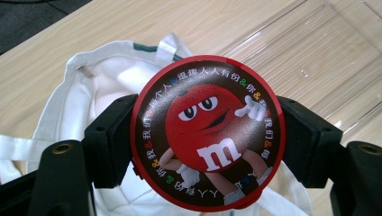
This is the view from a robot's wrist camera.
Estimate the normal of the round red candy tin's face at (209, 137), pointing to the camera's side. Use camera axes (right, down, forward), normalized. (0.00, -0.05, -1.00)
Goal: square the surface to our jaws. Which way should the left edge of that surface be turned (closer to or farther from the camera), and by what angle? 0°
